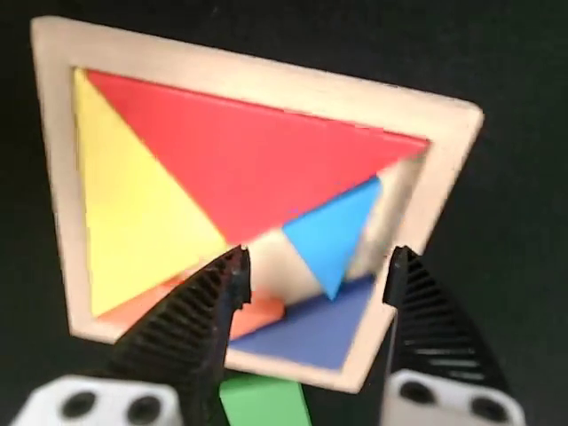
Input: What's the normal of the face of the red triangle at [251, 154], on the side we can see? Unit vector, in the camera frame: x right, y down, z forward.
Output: (-0.03, 0.52, -0.86)
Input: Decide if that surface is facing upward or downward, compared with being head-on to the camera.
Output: Down
